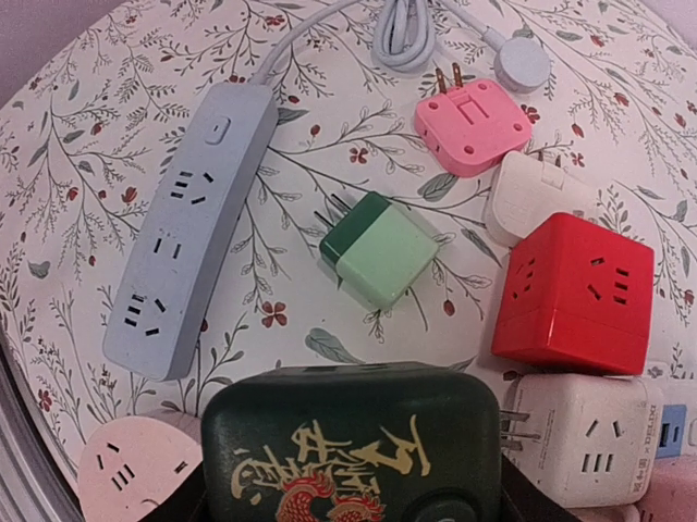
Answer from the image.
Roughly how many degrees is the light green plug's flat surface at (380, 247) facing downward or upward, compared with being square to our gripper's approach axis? 39 deg up
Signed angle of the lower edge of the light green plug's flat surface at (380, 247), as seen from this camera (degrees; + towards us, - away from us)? 16
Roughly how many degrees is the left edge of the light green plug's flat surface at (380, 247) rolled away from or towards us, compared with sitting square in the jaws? 1 deg towards
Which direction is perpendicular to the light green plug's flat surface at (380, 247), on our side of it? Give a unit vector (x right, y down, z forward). (0.00, -0.24, -0.97)
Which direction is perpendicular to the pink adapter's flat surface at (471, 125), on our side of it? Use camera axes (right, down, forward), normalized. (-0.03, -0.28, -0.96)
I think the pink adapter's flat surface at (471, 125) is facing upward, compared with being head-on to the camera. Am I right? Yes
